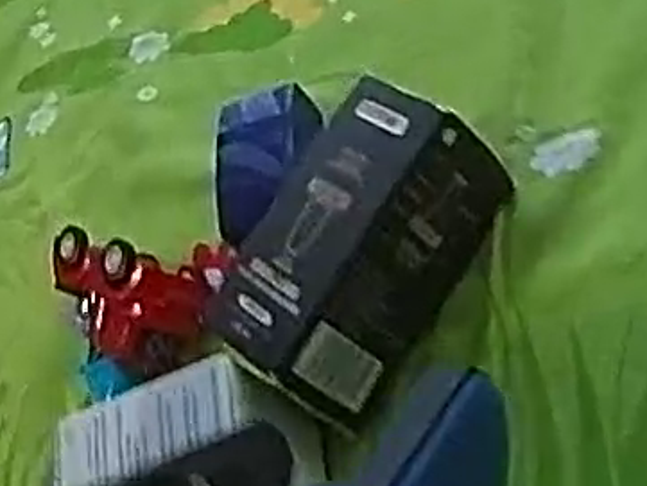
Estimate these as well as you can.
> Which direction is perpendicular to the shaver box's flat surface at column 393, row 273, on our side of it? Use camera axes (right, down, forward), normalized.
[0.56, 0.31, -0.77]
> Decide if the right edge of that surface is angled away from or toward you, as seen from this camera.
away
